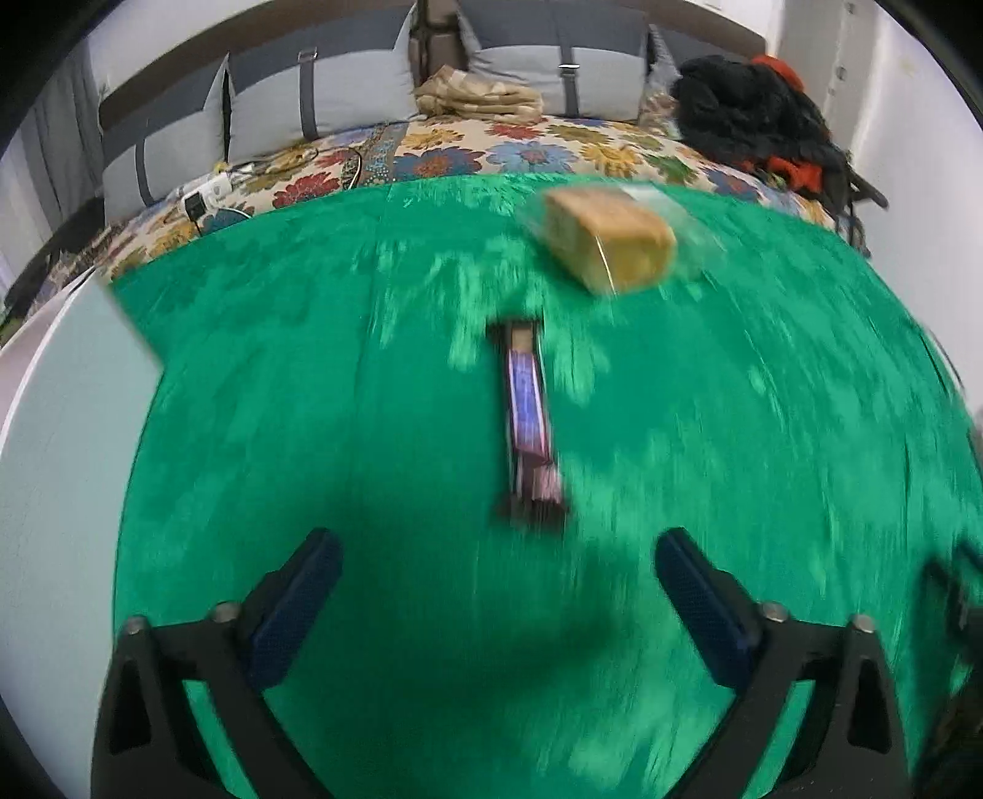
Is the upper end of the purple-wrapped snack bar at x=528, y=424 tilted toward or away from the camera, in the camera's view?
Away from the camera.
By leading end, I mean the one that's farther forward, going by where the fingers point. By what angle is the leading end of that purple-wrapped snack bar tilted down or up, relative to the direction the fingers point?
44° up.
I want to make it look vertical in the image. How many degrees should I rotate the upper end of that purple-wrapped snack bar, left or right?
Turn it 6° right.
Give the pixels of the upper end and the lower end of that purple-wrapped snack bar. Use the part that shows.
x=516, y=317 and x=538, y=531
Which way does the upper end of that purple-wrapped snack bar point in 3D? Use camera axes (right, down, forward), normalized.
(-0.04, -0.83, 0.55)
